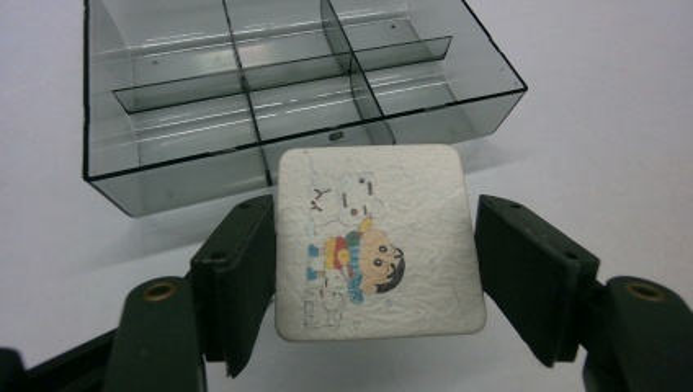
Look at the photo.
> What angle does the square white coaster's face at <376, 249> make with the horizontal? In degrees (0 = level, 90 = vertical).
9°
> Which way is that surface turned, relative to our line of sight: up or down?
Up
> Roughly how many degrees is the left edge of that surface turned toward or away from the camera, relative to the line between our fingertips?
1° toward
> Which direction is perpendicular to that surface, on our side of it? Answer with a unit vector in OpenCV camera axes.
x=0.02, y=-0.34, z=-0.94
